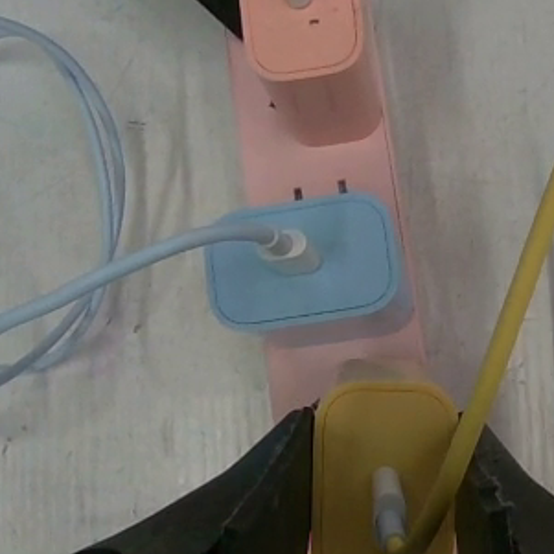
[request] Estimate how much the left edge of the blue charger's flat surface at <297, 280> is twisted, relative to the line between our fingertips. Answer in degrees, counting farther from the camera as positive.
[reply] 5
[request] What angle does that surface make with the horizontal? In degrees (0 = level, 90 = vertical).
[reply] 2 degrees
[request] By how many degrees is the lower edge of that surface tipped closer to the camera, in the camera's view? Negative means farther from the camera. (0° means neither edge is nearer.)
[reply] 9
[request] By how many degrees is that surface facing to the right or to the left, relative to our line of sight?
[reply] 14 degrees to the left
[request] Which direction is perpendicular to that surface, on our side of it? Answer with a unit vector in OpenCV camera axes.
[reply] x=-0.27, y=-0.16, z=-0.95
